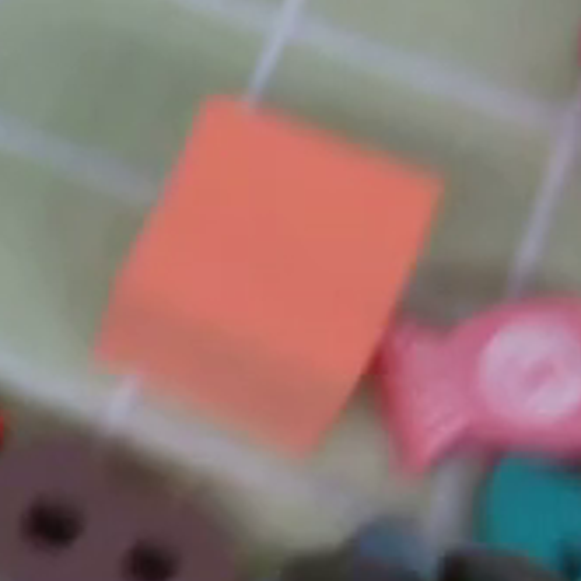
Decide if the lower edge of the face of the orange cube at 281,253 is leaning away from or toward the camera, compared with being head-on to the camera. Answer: toward
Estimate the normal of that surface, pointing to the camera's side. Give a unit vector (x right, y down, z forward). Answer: x=0.22, y=-0.40, z=-0.89
